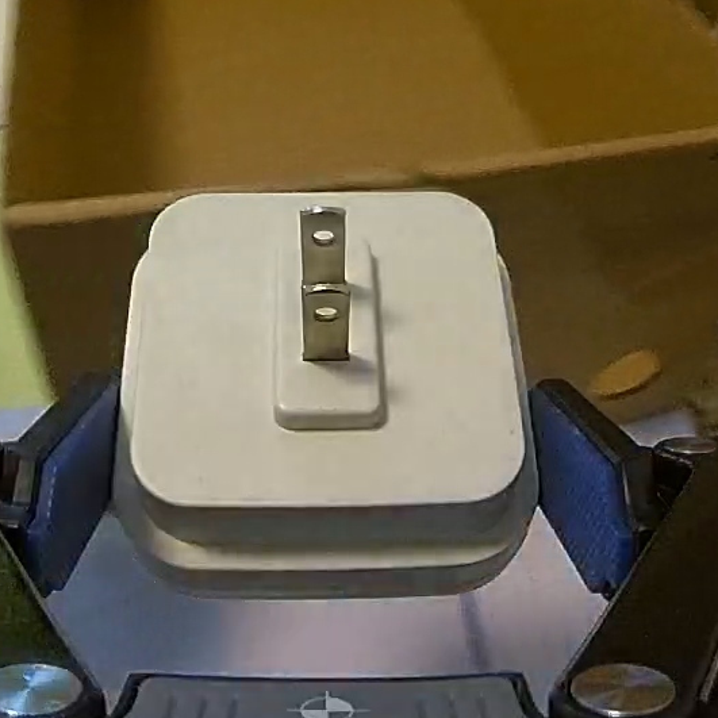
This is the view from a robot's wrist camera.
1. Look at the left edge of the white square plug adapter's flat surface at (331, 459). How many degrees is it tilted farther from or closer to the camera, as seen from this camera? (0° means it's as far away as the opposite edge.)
2° farther
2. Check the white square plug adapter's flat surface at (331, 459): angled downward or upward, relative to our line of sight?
up
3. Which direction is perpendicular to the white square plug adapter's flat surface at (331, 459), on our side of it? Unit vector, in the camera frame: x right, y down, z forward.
[-0.01, -0.58, -0.81]
